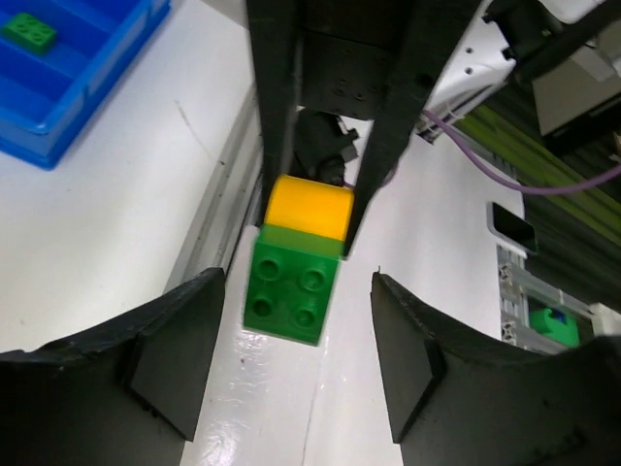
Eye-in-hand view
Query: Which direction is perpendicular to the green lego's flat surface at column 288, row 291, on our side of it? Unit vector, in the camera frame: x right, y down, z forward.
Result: [-0.15, 0.22, -0.96]
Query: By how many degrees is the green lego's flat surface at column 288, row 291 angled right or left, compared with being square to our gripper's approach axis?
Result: 10 deg left
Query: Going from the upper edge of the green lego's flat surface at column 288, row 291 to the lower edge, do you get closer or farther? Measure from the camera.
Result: farther
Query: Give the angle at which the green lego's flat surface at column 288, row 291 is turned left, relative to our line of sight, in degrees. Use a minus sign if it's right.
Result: 13
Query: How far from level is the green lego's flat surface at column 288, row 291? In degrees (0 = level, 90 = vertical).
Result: 52 deg
